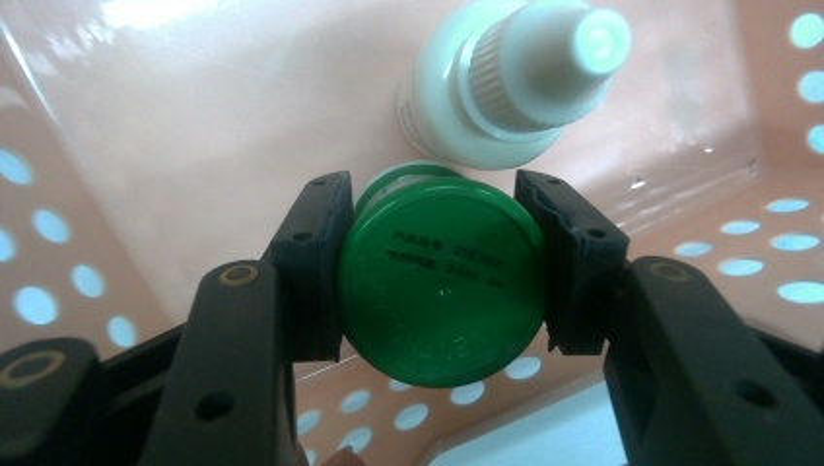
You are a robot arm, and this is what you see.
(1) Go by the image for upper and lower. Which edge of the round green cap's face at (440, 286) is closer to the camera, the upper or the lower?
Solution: Upper.
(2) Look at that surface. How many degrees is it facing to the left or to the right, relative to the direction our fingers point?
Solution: Right by 7°.
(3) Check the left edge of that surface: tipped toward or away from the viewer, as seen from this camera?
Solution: Toward.
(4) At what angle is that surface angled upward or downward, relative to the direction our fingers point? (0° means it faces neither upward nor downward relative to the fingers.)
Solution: Up by 9°.
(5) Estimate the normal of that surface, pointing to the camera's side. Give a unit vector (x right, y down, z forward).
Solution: x=0.12, y=0.14, z=-0.98
